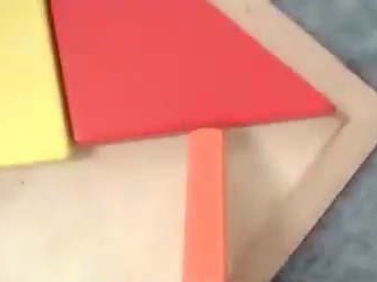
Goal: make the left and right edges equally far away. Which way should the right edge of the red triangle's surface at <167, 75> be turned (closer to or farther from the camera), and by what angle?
turn it farther from the camera by 4°

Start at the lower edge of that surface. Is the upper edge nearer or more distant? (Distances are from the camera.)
more distant

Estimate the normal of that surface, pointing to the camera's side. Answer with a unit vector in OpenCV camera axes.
(-0.04, -0.10, -0.99)

